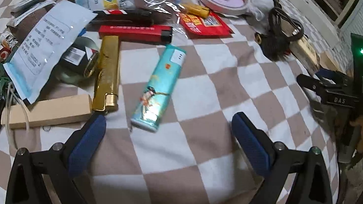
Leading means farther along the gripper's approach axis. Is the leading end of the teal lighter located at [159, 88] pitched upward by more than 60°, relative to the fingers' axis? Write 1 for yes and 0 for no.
0
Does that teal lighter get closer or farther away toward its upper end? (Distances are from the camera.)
farther away
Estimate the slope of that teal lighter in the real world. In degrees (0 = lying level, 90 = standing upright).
0°
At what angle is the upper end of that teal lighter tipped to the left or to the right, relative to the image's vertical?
24° right
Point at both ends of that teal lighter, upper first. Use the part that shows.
[177, 47] and [141, 130]
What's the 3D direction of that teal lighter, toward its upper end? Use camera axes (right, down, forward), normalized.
[0.29, -0.87, 0.40]
